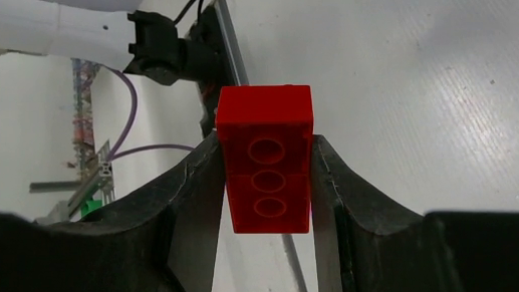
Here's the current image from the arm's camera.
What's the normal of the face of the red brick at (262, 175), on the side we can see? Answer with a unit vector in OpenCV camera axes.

[-0.03, 0.71, -0.71]

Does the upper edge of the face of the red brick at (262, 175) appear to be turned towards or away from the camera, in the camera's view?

towards

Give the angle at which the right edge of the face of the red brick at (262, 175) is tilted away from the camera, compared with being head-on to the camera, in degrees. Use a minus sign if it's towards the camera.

-2

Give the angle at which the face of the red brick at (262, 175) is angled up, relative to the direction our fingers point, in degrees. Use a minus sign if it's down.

13

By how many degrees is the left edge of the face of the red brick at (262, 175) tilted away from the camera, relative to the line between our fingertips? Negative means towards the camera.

-1

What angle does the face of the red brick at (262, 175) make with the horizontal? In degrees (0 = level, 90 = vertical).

63 deg

